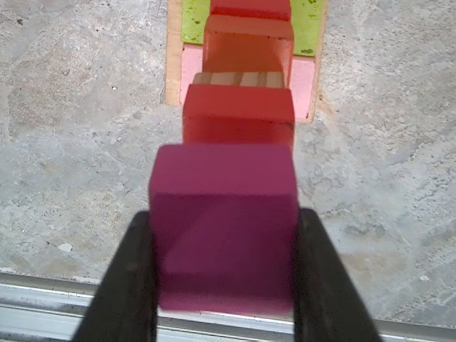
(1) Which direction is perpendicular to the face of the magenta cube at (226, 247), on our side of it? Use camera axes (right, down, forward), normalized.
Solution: [-0.03, 0.43, -0.90]
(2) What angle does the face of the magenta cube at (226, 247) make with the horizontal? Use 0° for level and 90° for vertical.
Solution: 13°
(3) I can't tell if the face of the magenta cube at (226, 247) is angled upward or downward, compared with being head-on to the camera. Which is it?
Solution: Downward
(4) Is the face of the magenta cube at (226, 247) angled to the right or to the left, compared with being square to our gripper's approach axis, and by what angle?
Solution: 2° to the left
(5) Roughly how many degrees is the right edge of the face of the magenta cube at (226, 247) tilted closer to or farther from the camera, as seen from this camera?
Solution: 2° closer to the camera
